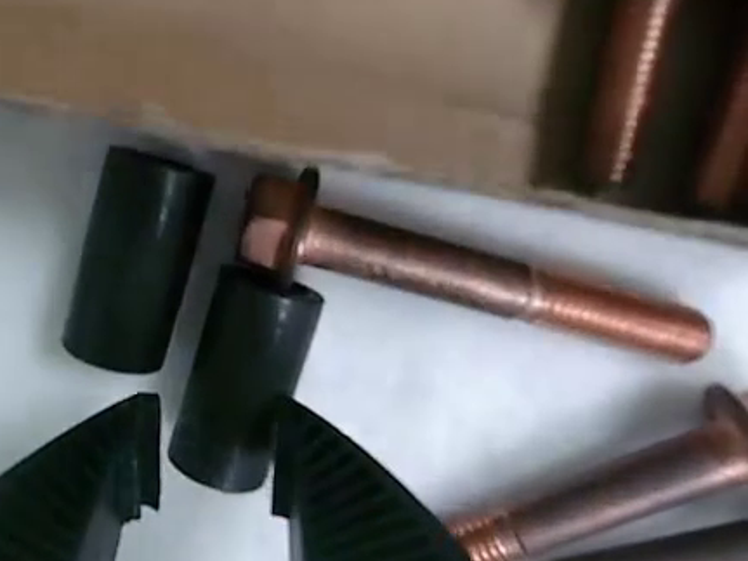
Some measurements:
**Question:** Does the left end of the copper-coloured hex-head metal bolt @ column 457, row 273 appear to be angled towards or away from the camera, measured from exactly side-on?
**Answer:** Towards.

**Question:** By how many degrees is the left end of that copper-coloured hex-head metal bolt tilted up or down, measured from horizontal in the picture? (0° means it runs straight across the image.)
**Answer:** Up by 15 deg.

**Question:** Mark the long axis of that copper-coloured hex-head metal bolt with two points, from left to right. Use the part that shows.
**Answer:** column 243, row 214 and column 710, row 344

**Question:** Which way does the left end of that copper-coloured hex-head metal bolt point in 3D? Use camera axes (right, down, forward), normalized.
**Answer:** (-0.94, -0.27, -0.19)

